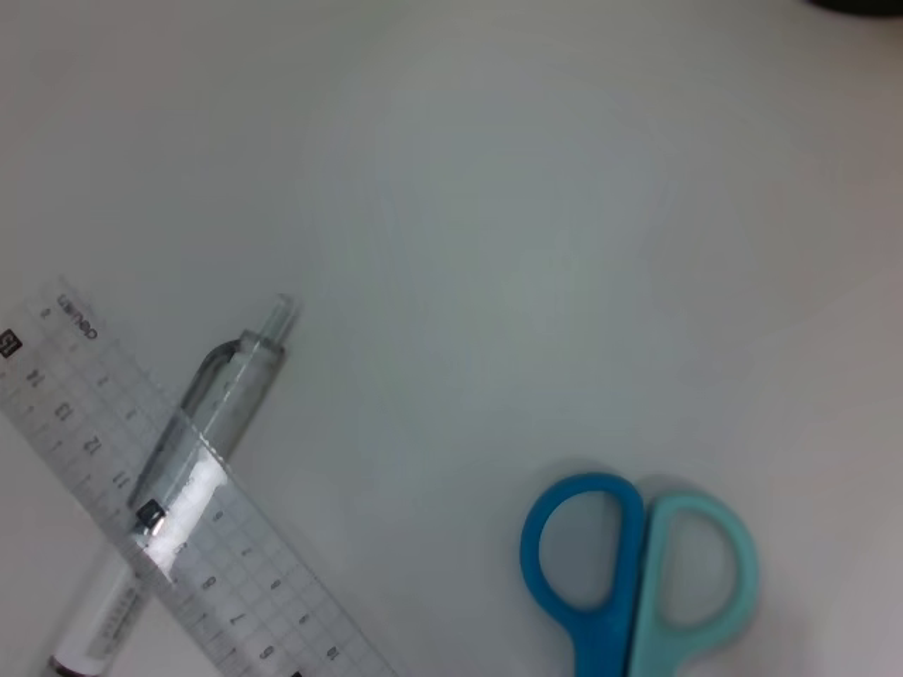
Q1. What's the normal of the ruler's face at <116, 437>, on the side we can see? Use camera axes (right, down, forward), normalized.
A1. (-0.06, -0.21, -0.98)

